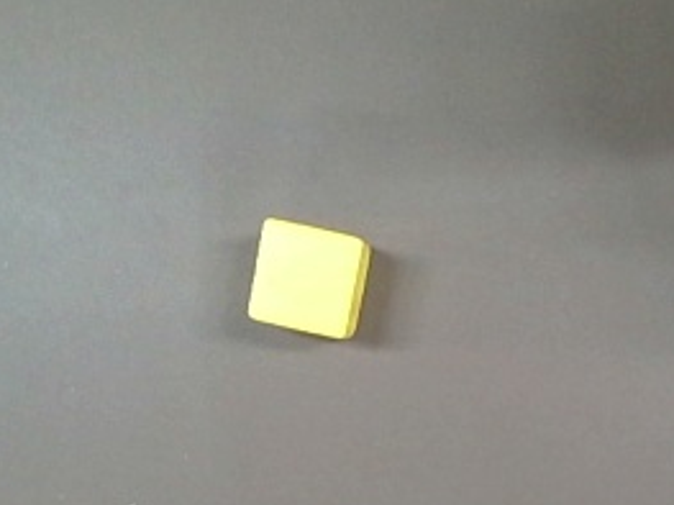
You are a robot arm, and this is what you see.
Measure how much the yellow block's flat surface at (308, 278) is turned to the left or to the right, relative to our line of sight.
To the left by 7 degrees
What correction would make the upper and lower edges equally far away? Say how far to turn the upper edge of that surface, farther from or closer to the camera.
Turn it closer to the camera by 3 degrees
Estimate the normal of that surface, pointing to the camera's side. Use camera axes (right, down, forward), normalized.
[-0.09, -0.07, -0.99]
